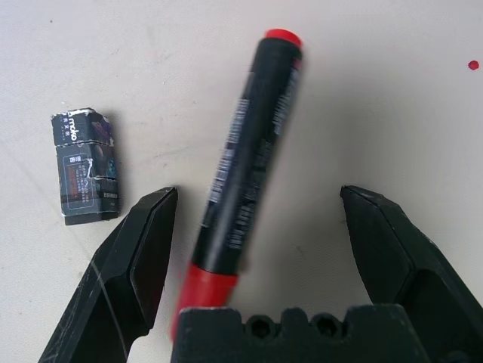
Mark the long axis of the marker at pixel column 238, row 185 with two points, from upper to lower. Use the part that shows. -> column 287, row 30 and column 188, row 343
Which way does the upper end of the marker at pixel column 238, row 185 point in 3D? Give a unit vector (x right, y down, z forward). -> x=0.30, y=-0.95, z=0.03
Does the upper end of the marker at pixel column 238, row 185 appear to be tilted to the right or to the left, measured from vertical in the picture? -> to the right
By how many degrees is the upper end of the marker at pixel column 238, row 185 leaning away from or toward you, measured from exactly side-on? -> away from me by 1 deg
